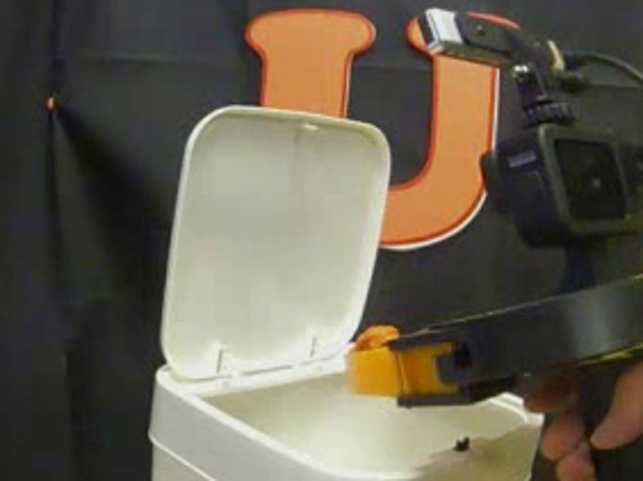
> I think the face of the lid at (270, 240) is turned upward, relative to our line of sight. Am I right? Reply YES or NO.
NO
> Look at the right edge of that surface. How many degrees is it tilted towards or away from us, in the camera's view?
Away from us by 44 deg
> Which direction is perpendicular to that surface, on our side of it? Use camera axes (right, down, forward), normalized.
(0.73, 0.22, -0.65)
